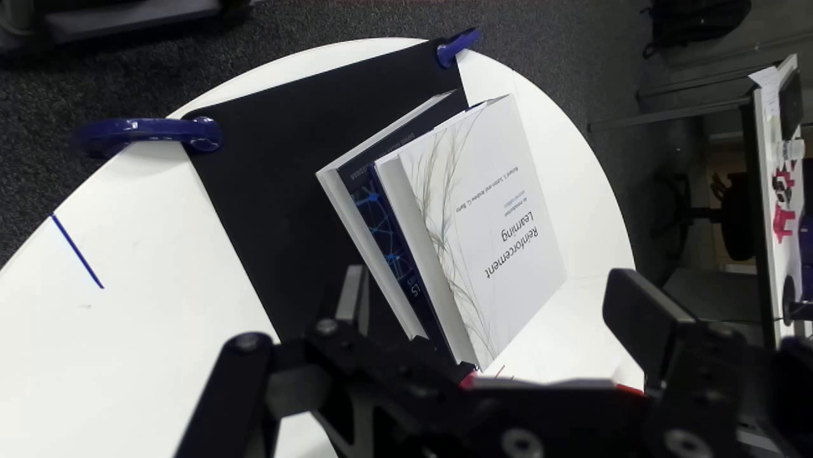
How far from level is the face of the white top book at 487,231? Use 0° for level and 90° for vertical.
2 degrees
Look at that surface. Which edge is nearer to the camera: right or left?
left
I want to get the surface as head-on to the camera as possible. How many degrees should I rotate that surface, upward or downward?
turn it 1 degree down
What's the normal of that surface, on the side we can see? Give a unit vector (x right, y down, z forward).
[0.64, -0.01, -0.76]
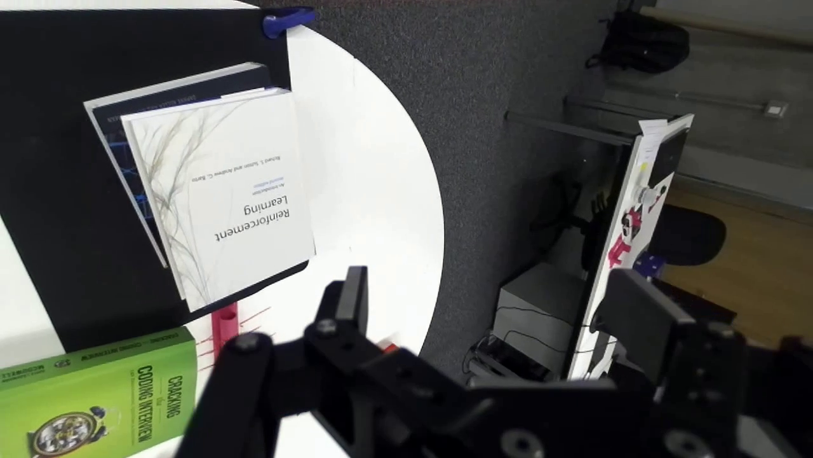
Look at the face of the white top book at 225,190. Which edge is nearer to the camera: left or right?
left
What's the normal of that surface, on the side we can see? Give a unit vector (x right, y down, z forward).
[0.70, 0.33, -0.63]
